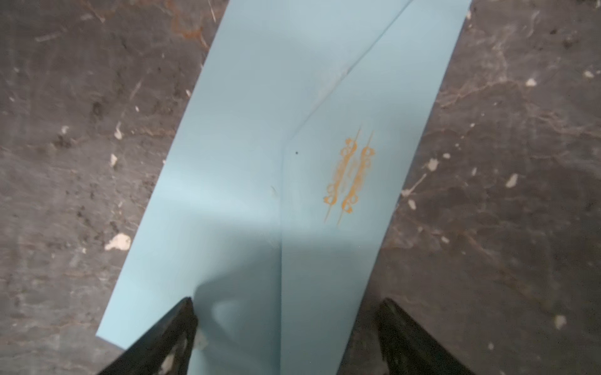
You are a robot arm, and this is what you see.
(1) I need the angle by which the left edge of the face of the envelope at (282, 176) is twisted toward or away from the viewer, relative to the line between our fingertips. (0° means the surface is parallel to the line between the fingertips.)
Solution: away by 3 degrees
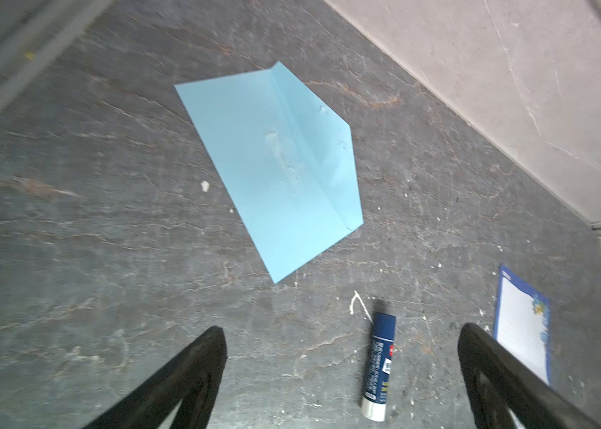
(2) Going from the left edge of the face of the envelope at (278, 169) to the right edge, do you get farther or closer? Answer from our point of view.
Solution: farther
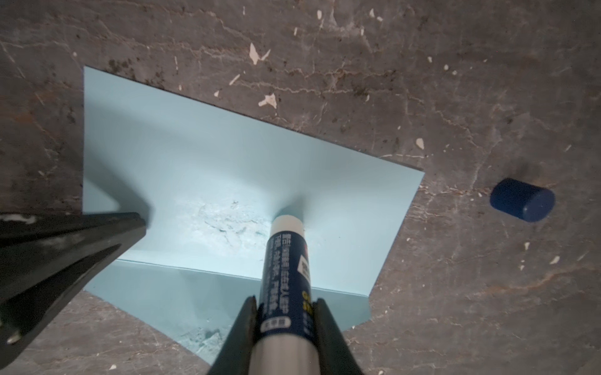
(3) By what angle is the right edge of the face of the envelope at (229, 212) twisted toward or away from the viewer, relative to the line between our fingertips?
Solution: away by 7 degrees
